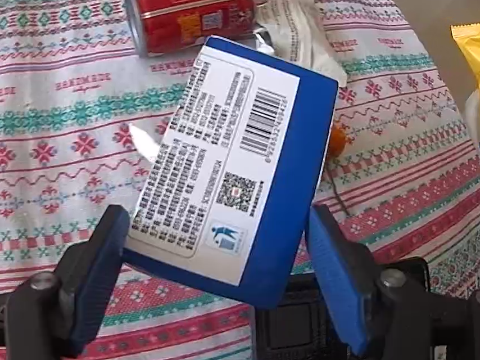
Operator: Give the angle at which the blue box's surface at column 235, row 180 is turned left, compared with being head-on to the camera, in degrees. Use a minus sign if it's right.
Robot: -8
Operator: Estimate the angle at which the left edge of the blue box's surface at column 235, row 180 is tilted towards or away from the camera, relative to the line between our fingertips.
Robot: Towards by 4 degrees
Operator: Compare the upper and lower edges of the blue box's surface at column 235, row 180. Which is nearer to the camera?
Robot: Lower
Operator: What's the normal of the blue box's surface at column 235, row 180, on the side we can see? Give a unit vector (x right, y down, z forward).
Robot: x=0.14, y=-0.16, z=-0.98
